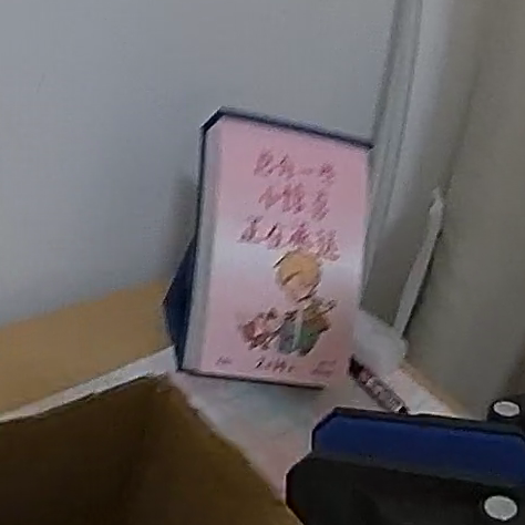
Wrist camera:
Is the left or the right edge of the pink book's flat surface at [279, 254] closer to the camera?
The left edge.
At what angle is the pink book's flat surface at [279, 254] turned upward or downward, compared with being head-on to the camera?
Downward by 2 deg.
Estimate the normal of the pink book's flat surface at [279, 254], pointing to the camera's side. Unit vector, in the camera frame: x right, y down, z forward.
[0.35, 0.04, -0.93]
